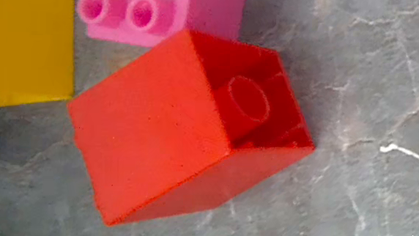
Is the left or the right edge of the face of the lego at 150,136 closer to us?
The right edge
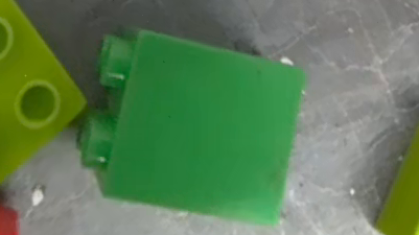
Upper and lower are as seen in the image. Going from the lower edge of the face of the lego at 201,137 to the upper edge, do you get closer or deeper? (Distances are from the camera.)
Closer
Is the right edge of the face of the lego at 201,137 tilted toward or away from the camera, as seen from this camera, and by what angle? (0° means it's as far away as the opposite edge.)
Away from the camera by 14°
